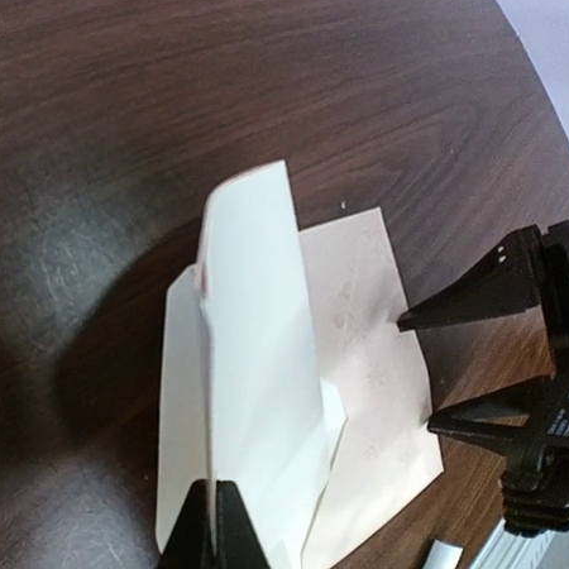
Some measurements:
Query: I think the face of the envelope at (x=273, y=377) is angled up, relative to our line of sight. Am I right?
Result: No.
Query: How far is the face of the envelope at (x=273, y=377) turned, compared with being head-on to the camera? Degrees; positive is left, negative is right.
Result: -50
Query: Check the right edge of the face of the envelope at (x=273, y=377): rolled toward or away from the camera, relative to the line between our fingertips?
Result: Away.
